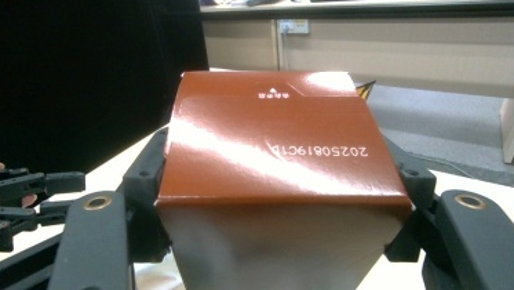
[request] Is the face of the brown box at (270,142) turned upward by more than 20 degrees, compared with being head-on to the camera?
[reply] Yes.
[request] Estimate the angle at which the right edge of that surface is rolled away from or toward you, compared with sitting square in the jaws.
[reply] 1 degree toward.
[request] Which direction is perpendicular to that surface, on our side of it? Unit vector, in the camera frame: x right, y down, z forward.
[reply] [0.04, -0.68, -0.74]
